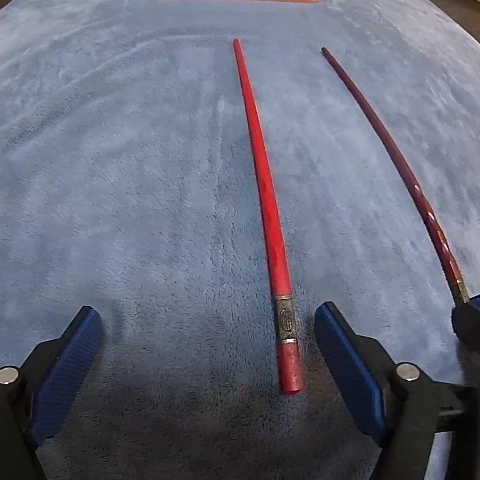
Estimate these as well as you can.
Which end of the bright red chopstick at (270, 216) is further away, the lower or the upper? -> upper
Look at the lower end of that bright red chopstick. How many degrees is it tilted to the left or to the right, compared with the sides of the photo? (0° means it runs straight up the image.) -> right by 9 degrees
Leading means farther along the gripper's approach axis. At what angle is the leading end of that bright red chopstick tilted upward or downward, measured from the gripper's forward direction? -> up by 44 degrees
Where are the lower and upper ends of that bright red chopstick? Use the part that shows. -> (292, 394) and (235, 39)
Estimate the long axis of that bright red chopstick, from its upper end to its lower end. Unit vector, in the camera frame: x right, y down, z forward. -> (0.09, 0.89, -0.45)
